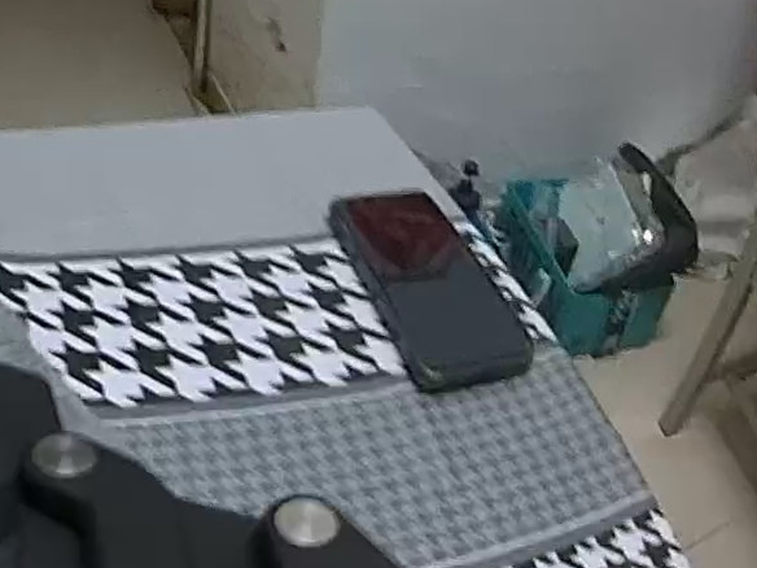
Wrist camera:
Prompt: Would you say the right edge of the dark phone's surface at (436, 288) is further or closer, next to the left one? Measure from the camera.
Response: further

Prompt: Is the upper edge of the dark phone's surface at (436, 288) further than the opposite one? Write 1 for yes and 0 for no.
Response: 1

